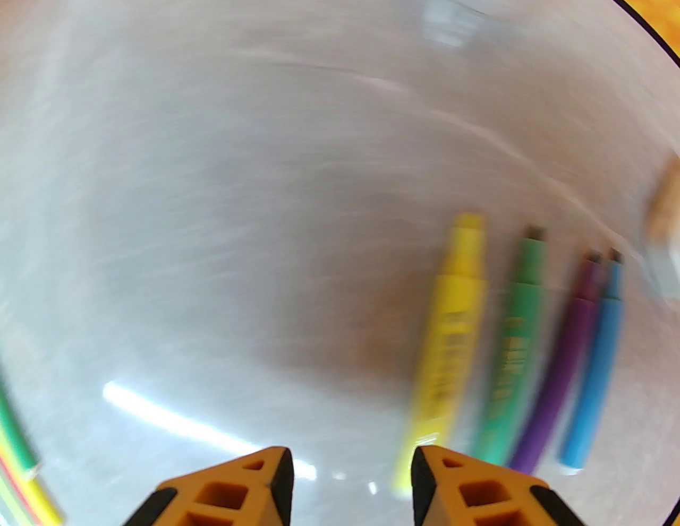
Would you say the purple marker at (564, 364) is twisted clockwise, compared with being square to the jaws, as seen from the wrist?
Yes.

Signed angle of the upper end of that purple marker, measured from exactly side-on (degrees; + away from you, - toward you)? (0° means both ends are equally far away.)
6

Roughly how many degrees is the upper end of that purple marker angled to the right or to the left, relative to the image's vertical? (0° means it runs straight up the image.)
Right by 20 deg.

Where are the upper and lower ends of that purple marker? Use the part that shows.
(596, 252) and (515, 470)

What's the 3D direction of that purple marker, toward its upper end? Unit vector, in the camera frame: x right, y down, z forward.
(0.41, -0.90, 0.13)

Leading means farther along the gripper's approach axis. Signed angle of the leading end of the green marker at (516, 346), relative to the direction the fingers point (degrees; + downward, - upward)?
-59

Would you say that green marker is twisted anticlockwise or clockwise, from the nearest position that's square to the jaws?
Clockwise.

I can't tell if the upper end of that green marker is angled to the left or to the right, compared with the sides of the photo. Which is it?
Right.

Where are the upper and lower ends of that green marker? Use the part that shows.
(533, 226) and (485, 462)

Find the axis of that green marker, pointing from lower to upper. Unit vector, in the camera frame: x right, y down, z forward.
(0.19, -0.98, 0.09)

